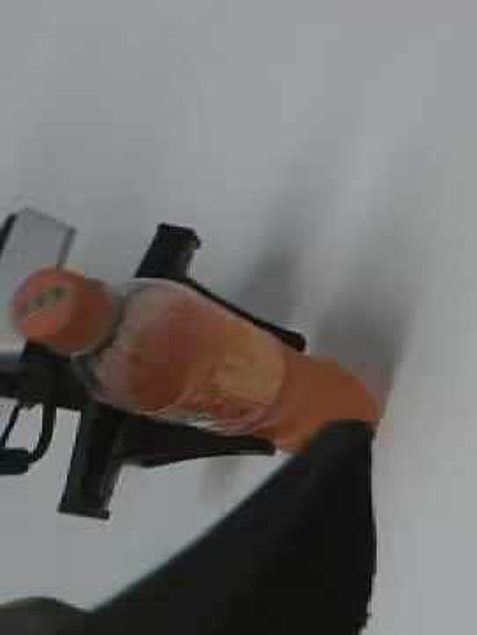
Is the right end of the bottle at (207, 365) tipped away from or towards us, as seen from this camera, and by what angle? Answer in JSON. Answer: {"direction": "away", "degrees": 48}
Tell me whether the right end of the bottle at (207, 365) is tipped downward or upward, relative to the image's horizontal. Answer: down
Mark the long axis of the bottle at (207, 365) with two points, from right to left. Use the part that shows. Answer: (375, 427) and (15, 295)
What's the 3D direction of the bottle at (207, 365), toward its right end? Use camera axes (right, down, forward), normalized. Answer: [0.62, 0.31, 0.72]
